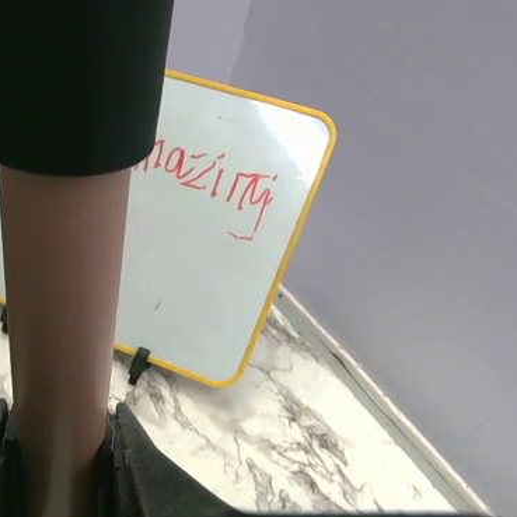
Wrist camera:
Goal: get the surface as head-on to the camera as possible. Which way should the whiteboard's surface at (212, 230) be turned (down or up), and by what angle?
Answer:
Turn it down by 6 degrees
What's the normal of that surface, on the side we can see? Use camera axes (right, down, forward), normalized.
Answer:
[0.02, -0.06, -1.00]
